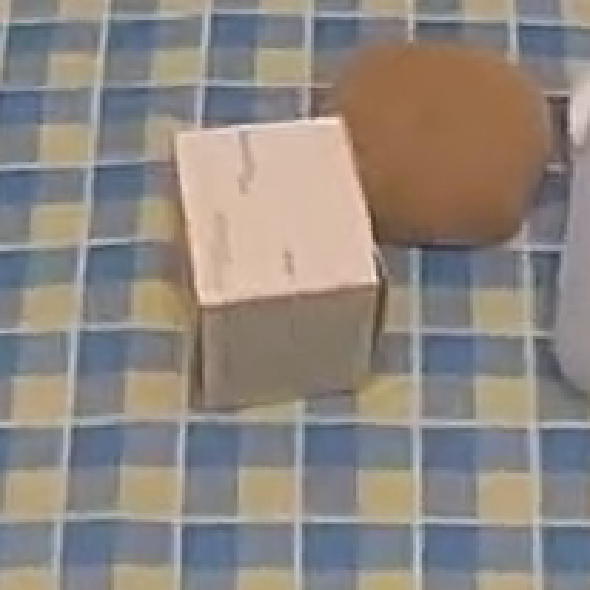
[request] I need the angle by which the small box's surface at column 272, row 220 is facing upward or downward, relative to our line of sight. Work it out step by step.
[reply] Normal (right, down, forward): [0.02, -0.52, -0.85]
Result: 34° up
